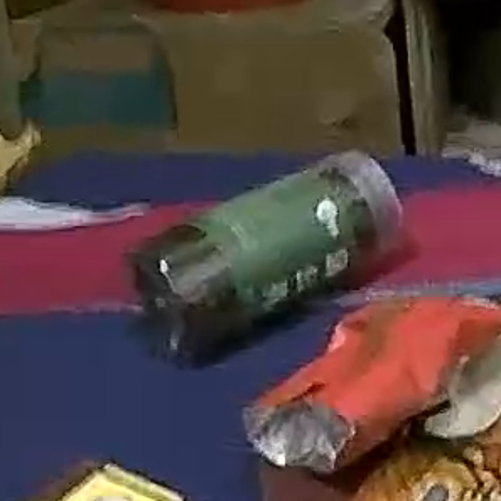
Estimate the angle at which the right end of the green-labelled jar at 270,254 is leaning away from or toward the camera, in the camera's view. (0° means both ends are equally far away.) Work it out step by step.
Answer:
Ends: right 396,189; left 145,320
Axis, left to right (right, down, forward): (0.78, -0.40, 0.49)
Result: 31° away.
